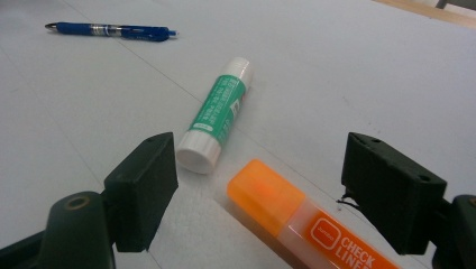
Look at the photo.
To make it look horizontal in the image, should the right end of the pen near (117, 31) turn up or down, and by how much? turn it 4° up
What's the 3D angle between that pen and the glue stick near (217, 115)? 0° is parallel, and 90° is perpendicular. 81°
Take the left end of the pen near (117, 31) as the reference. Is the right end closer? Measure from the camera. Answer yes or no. yes
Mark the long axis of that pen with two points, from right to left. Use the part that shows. (176, 35) and (45, 26)
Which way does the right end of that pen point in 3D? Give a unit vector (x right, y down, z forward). [0.99, 0.10, -0.08]
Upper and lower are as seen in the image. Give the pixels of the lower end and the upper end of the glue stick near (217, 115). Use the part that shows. (190, 171) and (244, 58)
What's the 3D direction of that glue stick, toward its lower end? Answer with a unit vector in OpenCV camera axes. [-0.28, 0.75, -0.60]
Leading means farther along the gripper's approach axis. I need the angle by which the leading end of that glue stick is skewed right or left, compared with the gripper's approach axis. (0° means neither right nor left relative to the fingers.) 20° right
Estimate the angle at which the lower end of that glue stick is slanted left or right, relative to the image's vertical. 26° left
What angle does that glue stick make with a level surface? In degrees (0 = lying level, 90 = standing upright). 1°
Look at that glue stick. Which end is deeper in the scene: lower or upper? upper
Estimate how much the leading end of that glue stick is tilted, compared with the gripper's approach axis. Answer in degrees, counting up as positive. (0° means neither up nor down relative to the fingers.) 34
